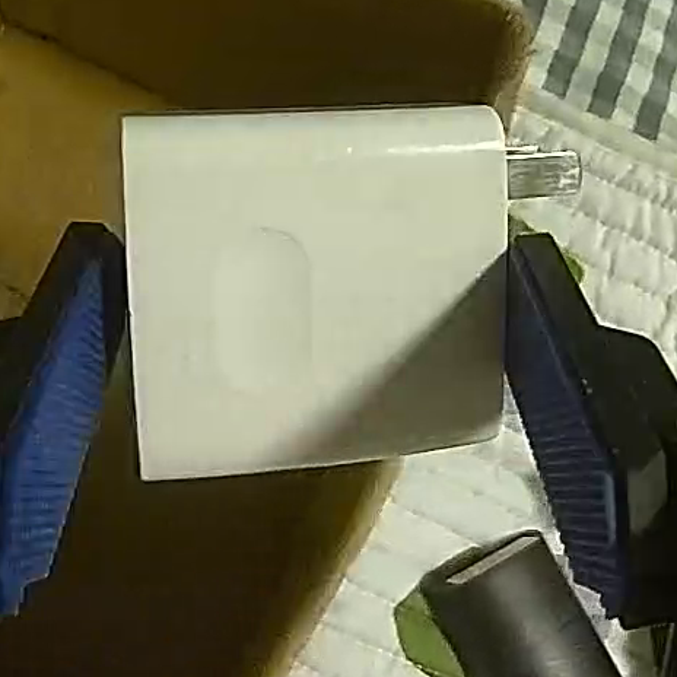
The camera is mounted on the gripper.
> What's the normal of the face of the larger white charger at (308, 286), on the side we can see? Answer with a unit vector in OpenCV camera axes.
(0.10, 0.24, -0.97)
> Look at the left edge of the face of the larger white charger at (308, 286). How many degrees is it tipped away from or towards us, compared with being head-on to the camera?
4 degrees towards.
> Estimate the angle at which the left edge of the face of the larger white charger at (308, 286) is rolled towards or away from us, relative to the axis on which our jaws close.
4 degrees towards.
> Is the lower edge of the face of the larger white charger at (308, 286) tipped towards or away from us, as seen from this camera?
Away.
